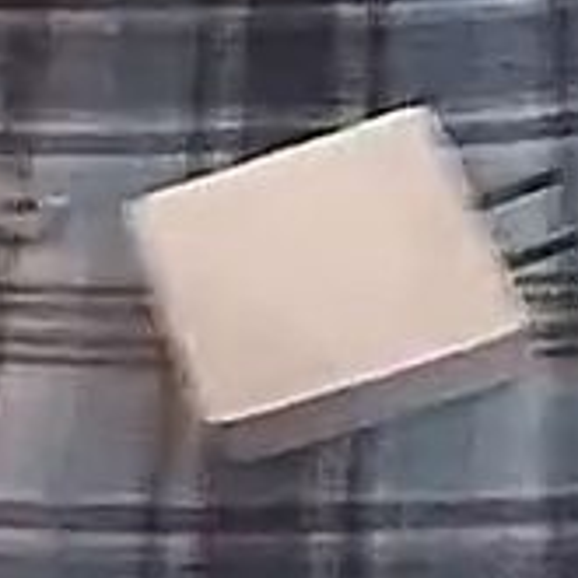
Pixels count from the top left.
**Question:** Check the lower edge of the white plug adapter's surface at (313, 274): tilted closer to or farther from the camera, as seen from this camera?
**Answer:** Closer.

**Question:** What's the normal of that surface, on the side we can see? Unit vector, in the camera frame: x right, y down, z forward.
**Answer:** (-0.15, -0.40, -0.90)

